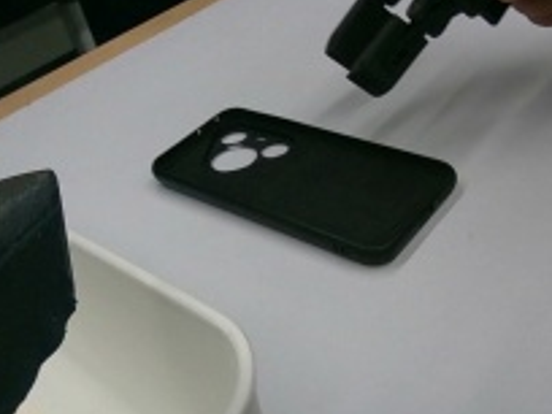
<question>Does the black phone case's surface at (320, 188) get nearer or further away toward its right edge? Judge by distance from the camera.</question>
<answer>nearer</answer>
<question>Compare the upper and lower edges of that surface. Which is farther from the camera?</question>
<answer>upper</answer>
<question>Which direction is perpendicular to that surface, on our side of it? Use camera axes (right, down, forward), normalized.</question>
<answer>x=-0.18, y=-0.80, z=-0.58</answer>
